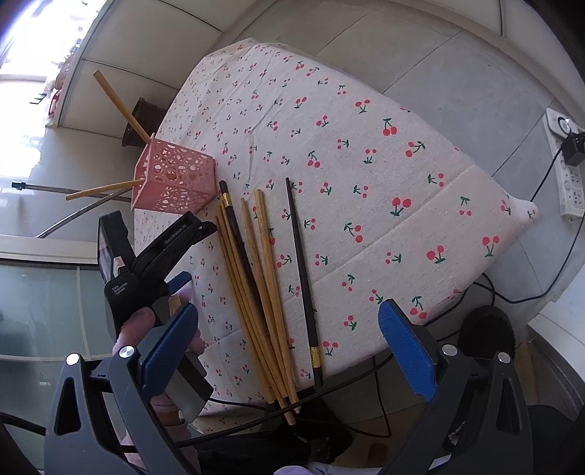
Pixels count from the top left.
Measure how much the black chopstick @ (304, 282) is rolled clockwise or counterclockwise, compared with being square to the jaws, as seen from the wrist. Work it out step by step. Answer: Ends: upper (287, 177); lower (319, 386)
Axis, lower to upper (right, down, forward): (-0.15, -0.97, 0.21)
Fingers: (-0.02, -0.24, 0.97)
Result: counterclockwise by 9°
